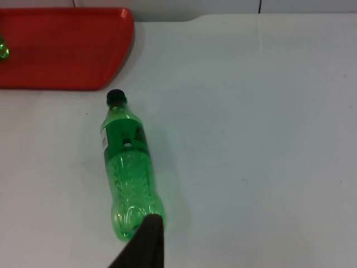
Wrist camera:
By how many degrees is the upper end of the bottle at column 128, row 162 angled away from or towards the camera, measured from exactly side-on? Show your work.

Ends: upper column 115, row 89; lower column 141, row 237
Axis, lower to upper (right, down, forward): [-0.23, -0.67, 0.70]
Result: away by 44 degrees

